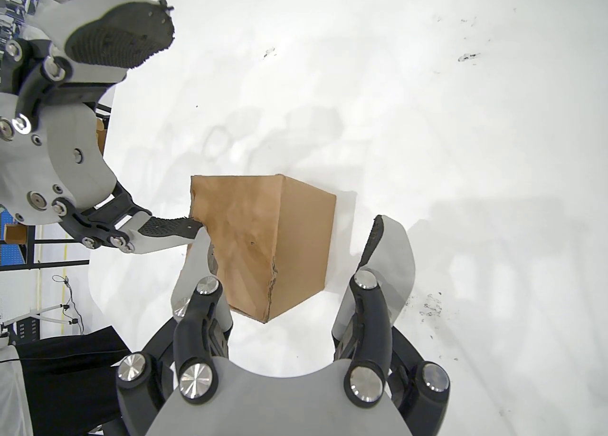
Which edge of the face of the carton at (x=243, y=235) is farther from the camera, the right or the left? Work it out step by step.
Normal (right, down, forward): x=-0.52, y=0.02, z=-0.85
Result: Left.

